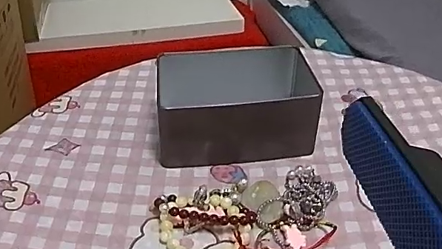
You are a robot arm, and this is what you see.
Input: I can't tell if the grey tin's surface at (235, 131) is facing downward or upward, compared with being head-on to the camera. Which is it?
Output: down
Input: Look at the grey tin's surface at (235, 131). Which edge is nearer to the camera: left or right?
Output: left
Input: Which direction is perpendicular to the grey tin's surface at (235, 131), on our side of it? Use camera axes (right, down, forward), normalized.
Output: [0.14, 0.61, -0.78]
